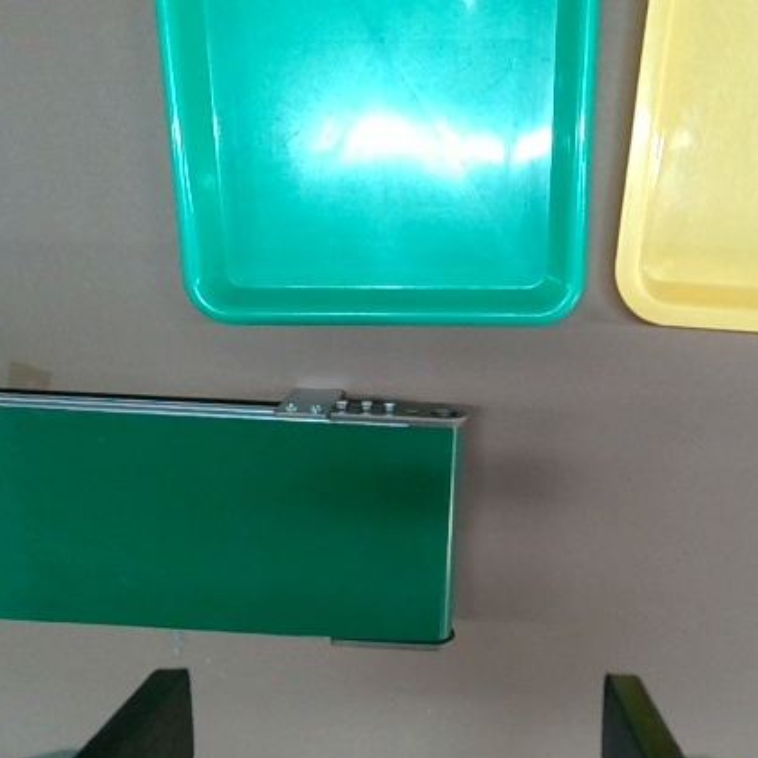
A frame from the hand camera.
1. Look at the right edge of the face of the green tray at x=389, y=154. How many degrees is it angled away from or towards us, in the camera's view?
Towards by 6 degrees
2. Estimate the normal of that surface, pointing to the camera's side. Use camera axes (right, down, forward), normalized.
(-0.12, 0.22, -0.97)
